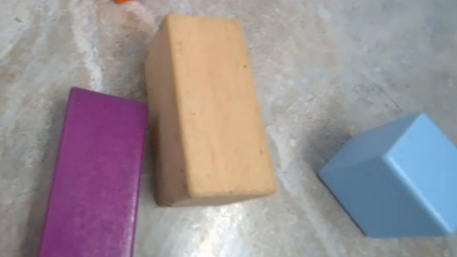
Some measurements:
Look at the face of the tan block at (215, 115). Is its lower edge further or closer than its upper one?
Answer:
closer
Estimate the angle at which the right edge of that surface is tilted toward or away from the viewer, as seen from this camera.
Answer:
away by 30°
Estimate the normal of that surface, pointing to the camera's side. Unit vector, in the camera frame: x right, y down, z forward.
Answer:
x=0.50, y=-0.31, z=-0.81
